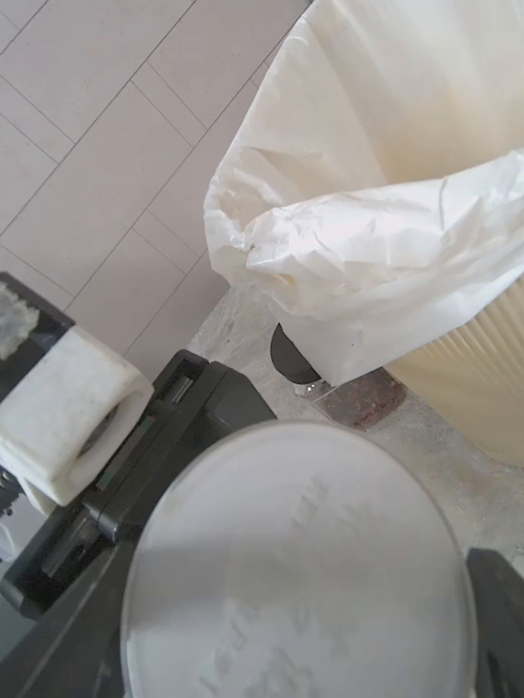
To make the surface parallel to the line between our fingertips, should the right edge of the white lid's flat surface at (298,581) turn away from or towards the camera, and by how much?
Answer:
Turn it towards the camera by 2 degrees
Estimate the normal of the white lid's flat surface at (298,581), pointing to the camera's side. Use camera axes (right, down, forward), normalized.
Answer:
[-0.02, -0.41, -0.91]
